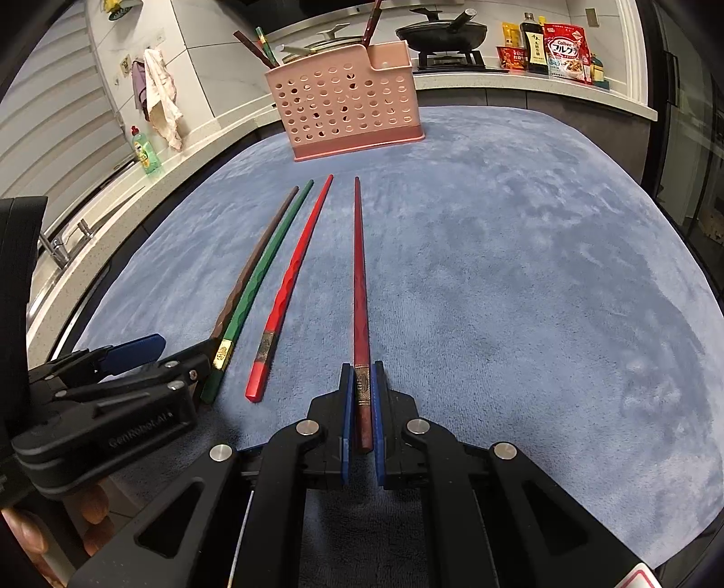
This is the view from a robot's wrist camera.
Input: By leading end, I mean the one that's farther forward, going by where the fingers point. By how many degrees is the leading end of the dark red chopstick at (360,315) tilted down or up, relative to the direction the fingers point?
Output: up by 33 deg
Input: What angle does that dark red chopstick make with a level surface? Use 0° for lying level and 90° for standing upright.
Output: 1 deg
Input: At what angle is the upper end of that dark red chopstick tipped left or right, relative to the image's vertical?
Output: left by 2 deg
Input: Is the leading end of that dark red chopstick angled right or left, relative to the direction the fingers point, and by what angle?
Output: left by 2 deg
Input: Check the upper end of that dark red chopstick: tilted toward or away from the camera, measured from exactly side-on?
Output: away
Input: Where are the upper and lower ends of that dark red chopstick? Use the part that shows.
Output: (357,177) and (364,452)
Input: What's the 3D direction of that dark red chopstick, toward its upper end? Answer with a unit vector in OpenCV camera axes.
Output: x=-0.02, y=-0.72, z=0.70
